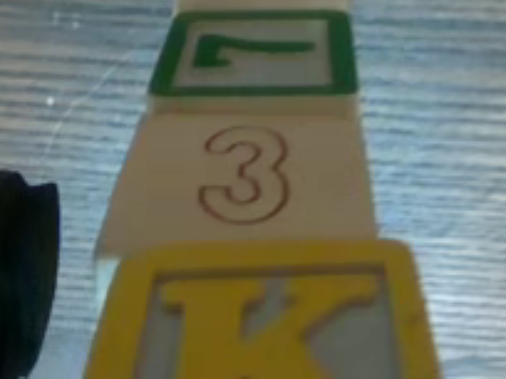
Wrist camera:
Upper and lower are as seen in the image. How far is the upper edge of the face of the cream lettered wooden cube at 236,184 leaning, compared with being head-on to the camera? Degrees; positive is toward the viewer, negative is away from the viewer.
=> -53
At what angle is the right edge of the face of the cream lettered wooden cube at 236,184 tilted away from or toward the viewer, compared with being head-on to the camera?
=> toward the viewer by 2 degrees
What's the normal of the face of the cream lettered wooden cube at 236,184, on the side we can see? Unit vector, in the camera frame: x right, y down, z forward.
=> [-0.01, -0.79, -0.61]
